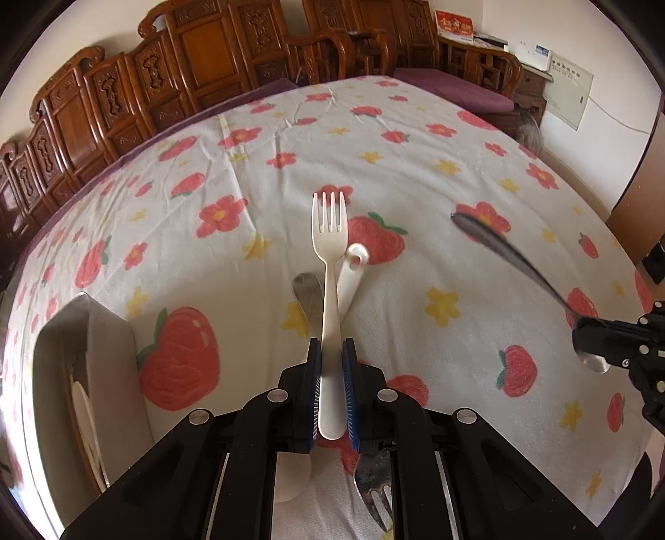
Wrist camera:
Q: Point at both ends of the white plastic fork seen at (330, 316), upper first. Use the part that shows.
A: (329, 192) and (332, 439)
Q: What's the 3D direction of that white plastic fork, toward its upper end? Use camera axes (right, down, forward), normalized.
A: x=-0.02, y=-0.80, z=0.60
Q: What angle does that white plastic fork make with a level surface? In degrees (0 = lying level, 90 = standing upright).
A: 3°
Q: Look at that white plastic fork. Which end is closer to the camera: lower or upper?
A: lower
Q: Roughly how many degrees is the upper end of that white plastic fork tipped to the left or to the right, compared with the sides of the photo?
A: left by 1°
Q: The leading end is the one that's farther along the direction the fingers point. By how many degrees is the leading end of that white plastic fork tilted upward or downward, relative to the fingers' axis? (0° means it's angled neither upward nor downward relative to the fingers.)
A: up by 41°
